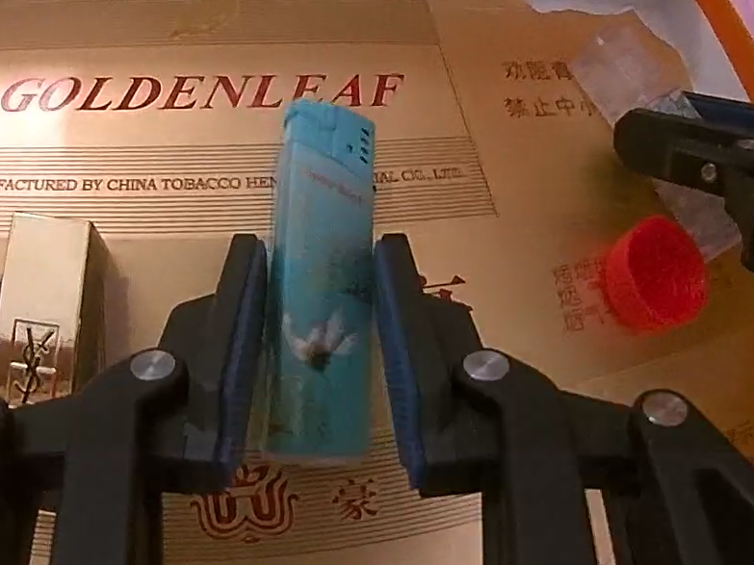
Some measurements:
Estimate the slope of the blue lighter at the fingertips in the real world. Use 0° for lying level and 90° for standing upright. 3°
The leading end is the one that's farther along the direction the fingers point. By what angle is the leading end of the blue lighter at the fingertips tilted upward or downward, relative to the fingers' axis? upward by 40°
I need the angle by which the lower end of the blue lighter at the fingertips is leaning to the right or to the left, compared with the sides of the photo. to the left by 3°
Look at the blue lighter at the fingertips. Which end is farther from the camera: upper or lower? the upper end
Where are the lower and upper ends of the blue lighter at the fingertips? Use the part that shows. (312, 463) and (330, 99)
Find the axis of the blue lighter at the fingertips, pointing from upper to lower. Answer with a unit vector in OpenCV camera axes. (-0.01, 0.96, -0.29)
